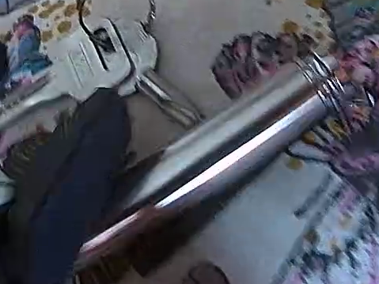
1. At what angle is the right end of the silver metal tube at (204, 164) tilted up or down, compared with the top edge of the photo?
up by 36°
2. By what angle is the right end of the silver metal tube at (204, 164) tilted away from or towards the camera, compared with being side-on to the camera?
away from the camera by 1°
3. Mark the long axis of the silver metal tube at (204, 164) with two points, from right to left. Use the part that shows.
(338, 61) and (67, 258)
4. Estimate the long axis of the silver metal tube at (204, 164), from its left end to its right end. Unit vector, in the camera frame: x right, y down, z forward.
[0.80, -0.59, 0.01]
